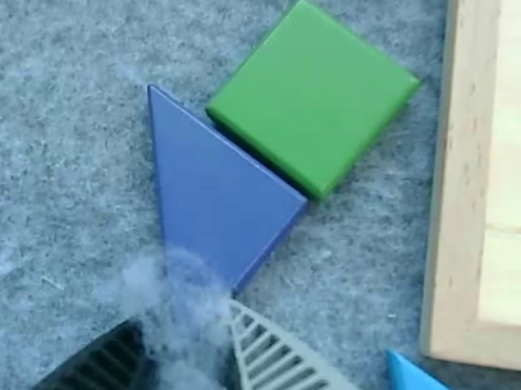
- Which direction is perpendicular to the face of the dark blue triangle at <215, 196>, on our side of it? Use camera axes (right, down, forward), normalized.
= [0.02, -0.19, -0.98]
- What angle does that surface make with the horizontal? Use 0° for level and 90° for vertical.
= 1°
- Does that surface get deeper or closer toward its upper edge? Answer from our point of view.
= deeper
